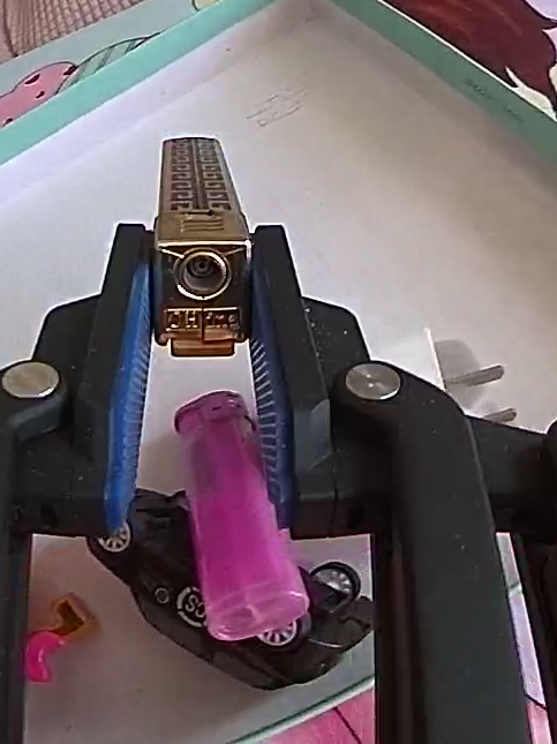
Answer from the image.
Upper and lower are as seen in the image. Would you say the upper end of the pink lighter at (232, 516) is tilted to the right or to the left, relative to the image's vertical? To the left.
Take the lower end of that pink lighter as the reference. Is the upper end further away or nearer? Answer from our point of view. Further away.
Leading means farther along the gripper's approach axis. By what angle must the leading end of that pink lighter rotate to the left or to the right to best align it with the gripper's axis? Turn it to the right by 6 deg.
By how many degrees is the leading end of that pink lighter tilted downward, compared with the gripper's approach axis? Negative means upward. 10
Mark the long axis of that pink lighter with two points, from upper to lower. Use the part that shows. (204, 394) and (262, 635)
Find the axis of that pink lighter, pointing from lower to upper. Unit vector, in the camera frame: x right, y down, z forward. [-0.21, -0.50, 0.84]
